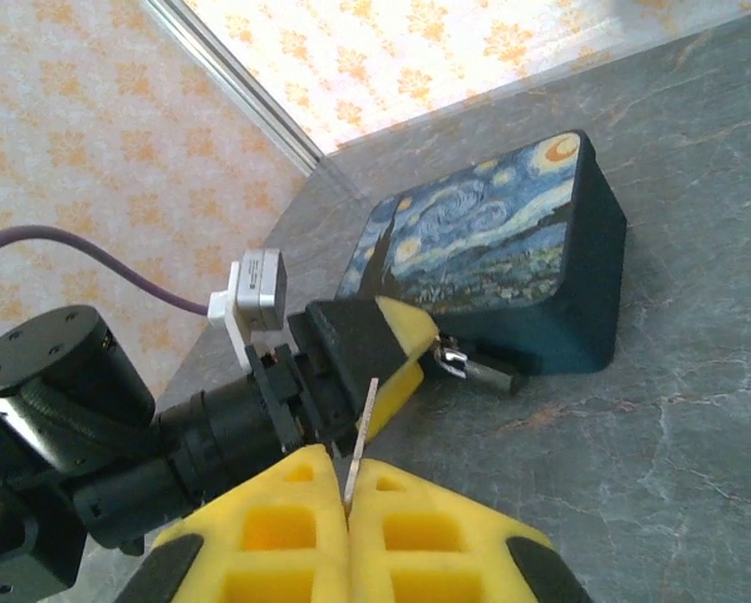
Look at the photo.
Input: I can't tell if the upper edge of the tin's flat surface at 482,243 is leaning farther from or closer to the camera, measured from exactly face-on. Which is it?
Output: Farther
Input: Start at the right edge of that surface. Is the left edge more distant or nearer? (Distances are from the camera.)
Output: More distant
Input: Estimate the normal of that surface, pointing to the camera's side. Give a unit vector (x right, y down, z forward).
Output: [-0.62, -0.57, -0.54]
